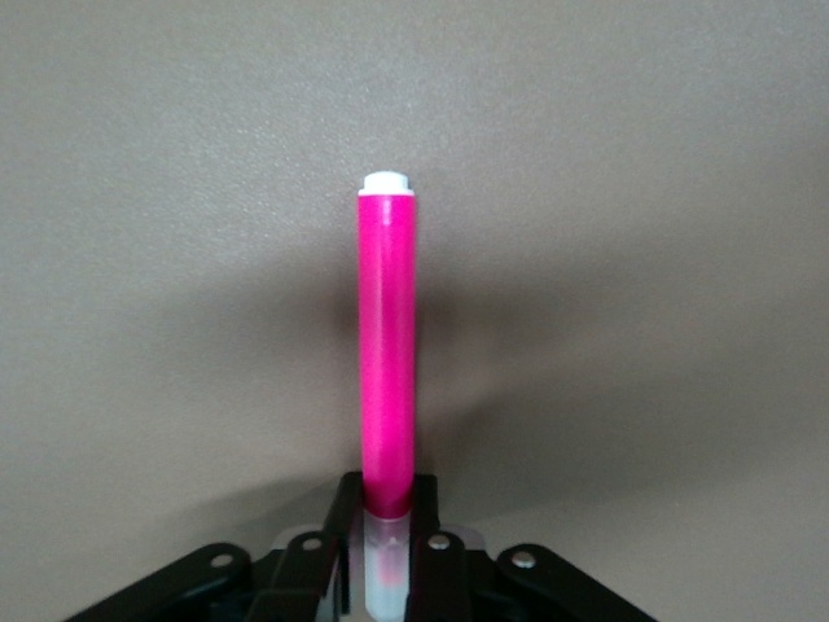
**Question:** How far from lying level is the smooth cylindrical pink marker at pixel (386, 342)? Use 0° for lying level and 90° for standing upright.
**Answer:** 4°.

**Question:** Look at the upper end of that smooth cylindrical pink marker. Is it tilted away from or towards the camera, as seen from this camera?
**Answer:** Towards the camera.

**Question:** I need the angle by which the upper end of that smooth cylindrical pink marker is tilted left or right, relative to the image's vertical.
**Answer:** 1° left.

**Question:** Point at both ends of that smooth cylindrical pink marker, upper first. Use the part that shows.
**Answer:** (383, 171) and (390, 518)

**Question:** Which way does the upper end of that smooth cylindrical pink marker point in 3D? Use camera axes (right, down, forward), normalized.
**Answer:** (0.00, -0.97, -0.23)

